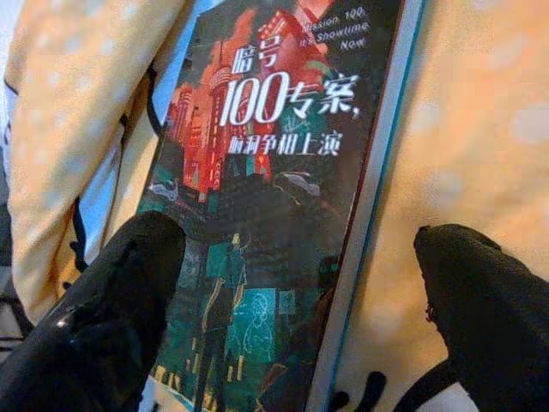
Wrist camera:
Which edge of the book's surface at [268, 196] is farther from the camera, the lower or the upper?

Upper

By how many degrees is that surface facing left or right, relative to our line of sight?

43° left

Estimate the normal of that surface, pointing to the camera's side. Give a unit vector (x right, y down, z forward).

x=-0.65, y=-0.22, z=-0.73

